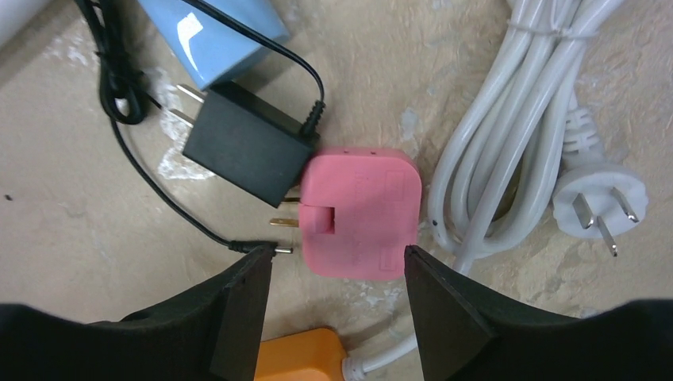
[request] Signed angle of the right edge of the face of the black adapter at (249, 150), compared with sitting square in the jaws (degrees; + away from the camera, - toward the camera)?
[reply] -2
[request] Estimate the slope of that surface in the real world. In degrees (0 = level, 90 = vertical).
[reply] 2°
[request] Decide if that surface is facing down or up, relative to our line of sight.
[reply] down
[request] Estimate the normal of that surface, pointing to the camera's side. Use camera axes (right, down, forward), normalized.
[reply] [-0.05, 0.36, -0.93]
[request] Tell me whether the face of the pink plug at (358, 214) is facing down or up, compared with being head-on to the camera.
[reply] down
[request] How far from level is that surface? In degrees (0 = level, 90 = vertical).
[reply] 1°
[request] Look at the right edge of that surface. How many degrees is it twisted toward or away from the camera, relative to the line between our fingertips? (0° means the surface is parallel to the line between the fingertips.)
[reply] toward by 4°
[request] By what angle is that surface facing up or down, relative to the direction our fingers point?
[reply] up by 26°
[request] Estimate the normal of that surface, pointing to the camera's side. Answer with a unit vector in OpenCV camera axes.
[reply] [-0.09, 0.34, -0.94]
